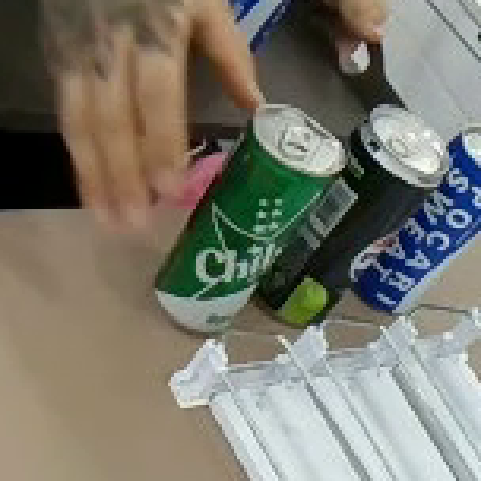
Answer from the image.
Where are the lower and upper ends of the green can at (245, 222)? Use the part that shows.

(177, 323) and (315, 121)

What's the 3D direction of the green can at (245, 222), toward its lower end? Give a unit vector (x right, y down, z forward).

[-0.46, 0.68, 0.58]

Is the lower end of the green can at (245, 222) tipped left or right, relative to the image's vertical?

Left.

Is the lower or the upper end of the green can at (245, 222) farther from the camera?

The lower end.

